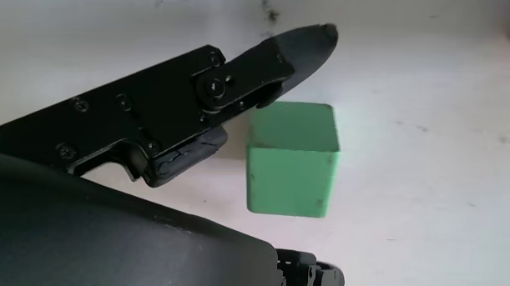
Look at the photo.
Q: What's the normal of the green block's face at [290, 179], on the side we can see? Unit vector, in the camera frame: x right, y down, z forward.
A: (-0.11, 0.56, -0.82)
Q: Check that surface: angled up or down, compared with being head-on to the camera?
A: down
